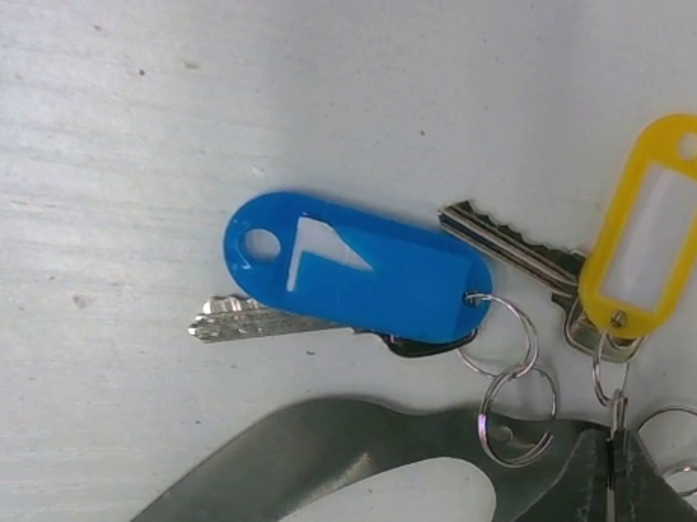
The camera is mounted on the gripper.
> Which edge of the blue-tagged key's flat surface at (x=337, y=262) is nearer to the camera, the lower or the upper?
upper
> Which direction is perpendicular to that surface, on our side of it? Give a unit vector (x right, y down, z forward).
x=-0.07, y=0.17, z=-0.98
